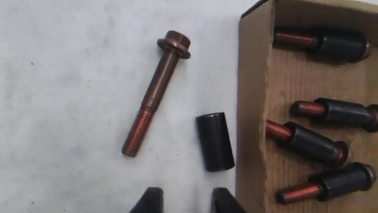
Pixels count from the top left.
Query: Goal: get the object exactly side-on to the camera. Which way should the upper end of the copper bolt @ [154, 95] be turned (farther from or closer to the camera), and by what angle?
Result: turn it 7 degrees closer to the camera
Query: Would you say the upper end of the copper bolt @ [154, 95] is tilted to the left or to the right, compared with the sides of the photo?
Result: right
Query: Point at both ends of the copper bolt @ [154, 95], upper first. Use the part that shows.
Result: [181, 33] and [127, 156]
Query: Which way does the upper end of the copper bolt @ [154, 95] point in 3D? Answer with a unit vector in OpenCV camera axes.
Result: (0.40, -0.91, 0.13)
